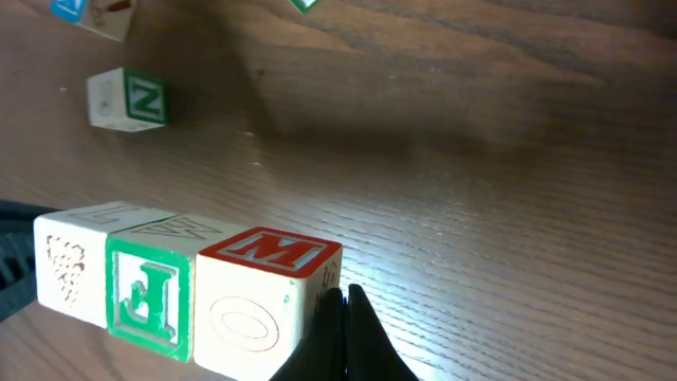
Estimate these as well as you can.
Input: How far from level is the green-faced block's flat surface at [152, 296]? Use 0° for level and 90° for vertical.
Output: 3 deg
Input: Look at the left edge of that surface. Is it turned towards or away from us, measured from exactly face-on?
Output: Away from us
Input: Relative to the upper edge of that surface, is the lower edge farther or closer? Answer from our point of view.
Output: Farther
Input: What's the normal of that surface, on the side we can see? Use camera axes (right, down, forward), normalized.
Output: x=-0.31, y=0.08, z=-0.95
